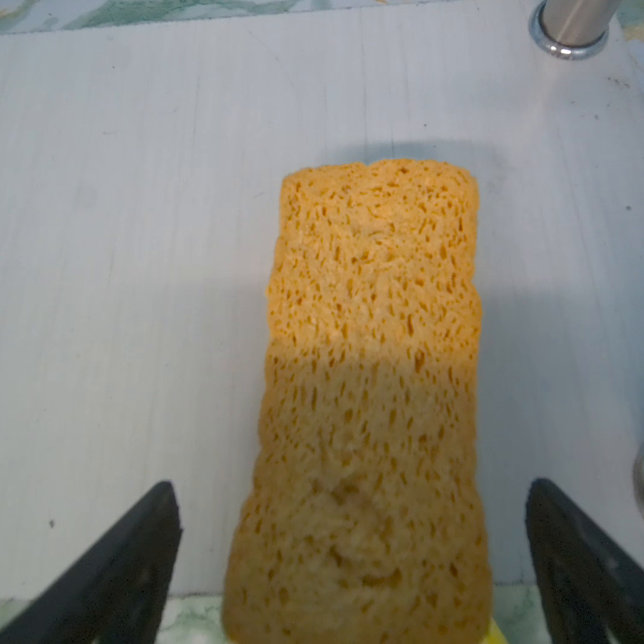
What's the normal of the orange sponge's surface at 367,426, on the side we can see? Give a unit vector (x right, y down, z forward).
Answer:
[-0.11, -0.20, -0.97]
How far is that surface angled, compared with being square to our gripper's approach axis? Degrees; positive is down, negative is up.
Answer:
-45
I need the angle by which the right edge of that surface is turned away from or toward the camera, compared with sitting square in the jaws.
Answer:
3° toward
